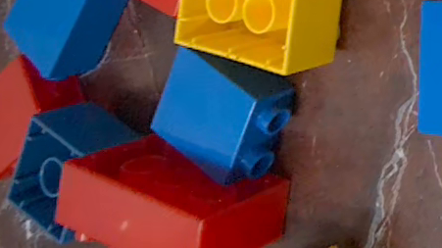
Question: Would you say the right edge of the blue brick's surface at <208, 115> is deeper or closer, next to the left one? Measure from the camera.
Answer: Closer

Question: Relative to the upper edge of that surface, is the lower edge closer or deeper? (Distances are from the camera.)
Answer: Deeper

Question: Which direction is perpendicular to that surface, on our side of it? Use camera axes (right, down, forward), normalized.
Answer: [-0.77, 0.20, -0.61]

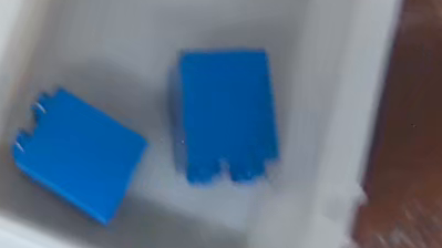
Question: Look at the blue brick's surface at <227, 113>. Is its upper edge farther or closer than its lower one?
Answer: Farther

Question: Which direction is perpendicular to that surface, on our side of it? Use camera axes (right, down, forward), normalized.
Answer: [0.17, -0.19, -0.97]

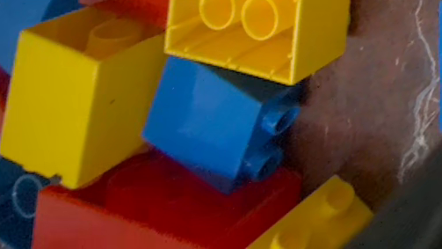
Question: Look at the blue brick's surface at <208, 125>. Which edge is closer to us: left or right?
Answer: Right

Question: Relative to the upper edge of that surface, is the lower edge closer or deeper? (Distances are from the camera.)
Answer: Deeper

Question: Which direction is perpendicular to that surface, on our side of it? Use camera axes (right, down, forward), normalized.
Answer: [-0.73, 0.38, -0.58]

